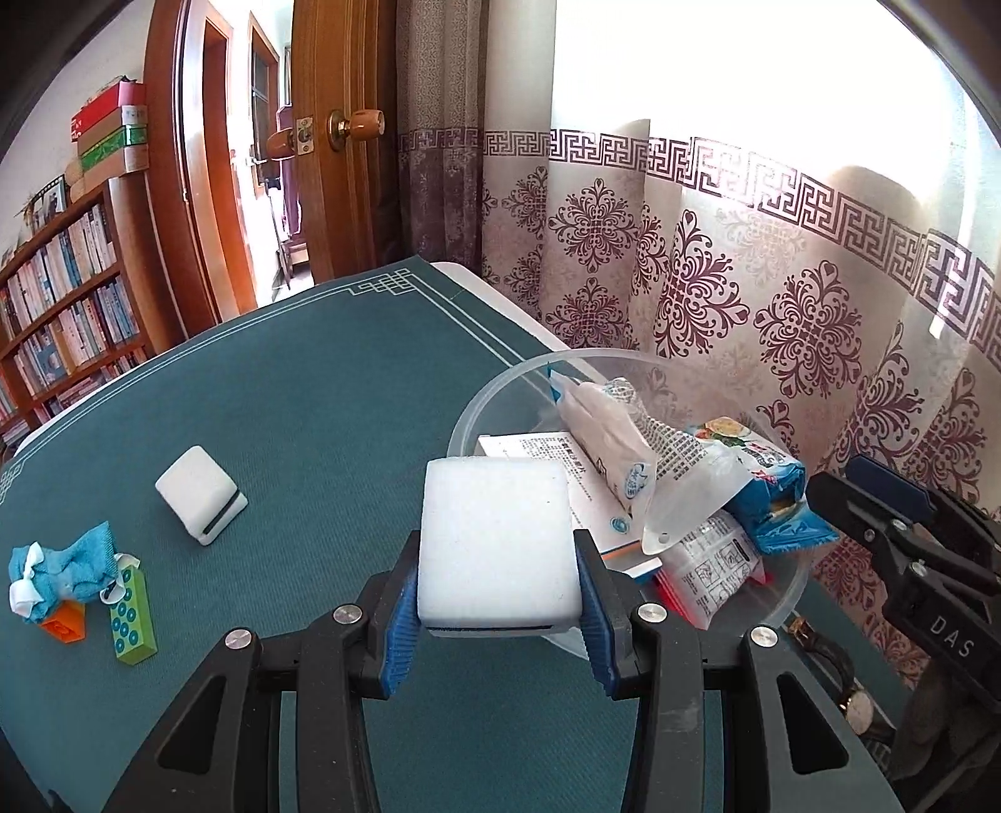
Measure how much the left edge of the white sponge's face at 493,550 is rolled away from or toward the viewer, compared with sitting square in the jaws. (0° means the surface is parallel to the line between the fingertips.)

Toward the viewer by 4 degrees

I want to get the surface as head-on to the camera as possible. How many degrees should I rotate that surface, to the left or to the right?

Turn it to the left by 3 degrees

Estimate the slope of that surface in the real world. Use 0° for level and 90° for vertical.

7 degrees

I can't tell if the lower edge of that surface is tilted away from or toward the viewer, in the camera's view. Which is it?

Toward the viewer

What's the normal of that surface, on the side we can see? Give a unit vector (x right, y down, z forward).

x=0.07, y=-0.67, z=-0.74

